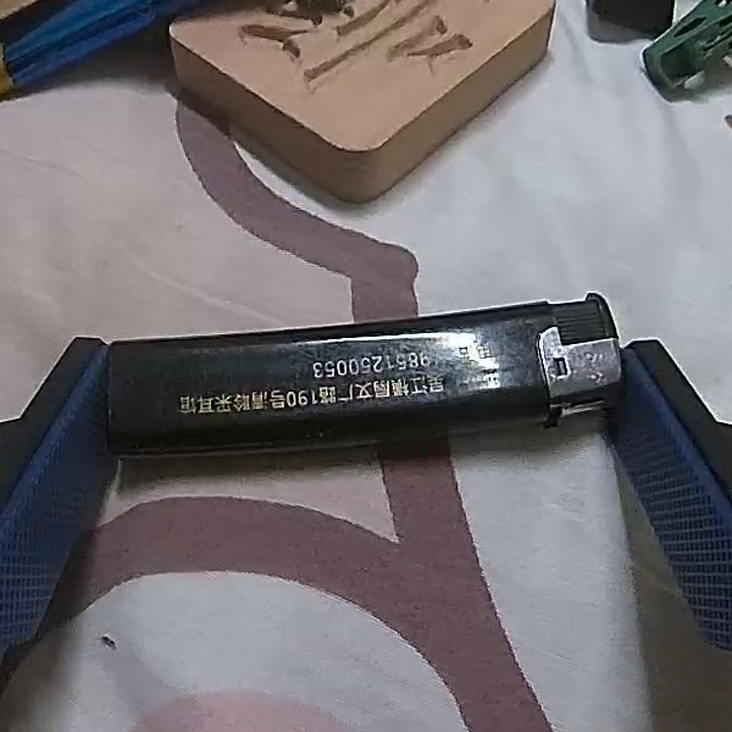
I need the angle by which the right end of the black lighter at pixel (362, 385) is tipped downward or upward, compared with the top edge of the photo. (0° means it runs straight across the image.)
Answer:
up by 7 degrees
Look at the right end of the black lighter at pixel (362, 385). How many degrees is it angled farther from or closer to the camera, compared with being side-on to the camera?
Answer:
farther by 3 degrees
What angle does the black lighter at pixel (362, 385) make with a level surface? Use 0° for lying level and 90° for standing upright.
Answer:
3 degrees
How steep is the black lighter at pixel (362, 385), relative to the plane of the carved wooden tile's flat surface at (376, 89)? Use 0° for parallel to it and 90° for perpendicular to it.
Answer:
1 degree
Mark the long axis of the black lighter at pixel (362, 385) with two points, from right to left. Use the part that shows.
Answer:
(622, 345) and (100, 406)
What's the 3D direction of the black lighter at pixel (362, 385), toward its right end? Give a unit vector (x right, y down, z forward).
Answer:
x=0.99, y=-0.12, z=0.06
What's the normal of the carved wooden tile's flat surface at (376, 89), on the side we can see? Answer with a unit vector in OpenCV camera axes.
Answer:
x=0.01, y=-0.47, z=-0.88
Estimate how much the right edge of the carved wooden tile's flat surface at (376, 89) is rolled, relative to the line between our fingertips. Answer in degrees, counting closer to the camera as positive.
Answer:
-1
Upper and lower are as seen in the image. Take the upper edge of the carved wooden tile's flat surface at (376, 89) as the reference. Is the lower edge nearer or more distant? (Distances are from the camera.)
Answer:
nearer
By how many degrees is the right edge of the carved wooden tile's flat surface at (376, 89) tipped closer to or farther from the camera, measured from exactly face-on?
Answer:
farther by 2 degrees
